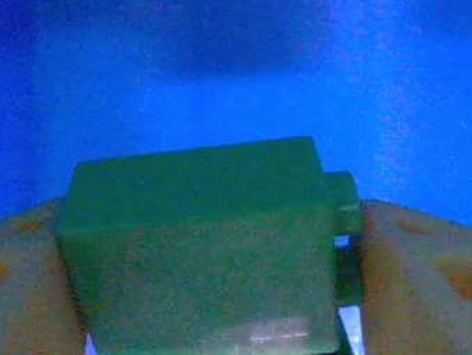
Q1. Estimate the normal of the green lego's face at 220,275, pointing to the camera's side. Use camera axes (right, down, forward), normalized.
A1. (0.09, 0.62, -0.78)

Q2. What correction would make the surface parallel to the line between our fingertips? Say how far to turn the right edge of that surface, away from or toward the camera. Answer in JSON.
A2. {"turn": "toward", "degrees": 4}

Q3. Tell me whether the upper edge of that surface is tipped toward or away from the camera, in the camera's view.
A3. Toward

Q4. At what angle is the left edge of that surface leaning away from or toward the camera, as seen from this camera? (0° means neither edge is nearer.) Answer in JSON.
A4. {"direction": "toward", "degrees": 6}

